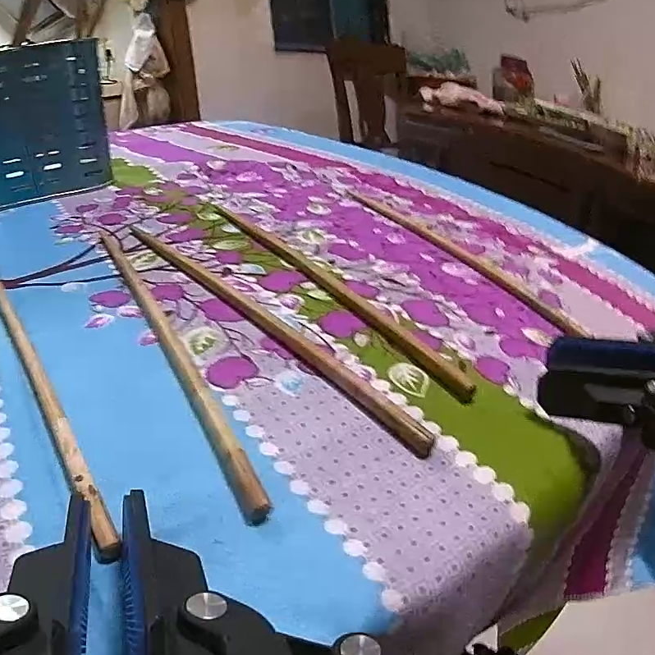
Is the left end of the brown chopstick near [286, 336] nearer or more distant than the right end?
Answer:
more distant
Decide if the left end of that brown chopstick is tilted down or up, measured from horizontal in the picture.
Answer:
up
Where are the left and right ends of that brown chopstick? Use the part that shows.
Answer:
[132, 230] and [432, 452]
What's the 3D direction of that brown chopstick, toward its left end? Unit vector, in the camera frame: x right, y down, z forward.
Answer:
[-0.67, -0.43, 0.61]
